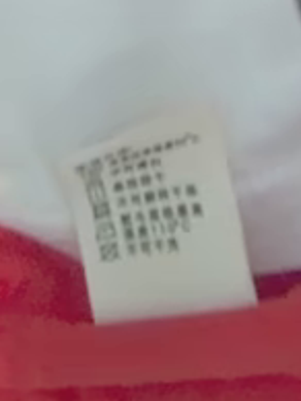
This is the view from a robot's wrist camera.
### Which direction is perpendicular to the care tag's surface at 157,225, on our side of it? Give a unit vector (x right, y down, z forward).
x=-0.07, y=0.28, z=-0.96

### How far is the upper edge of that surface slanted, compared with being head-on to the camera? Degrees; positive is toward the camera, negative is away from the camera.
17

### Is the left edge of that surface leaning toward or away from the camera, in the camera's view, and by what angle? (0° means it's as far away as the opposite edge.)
4 deg away from the camera

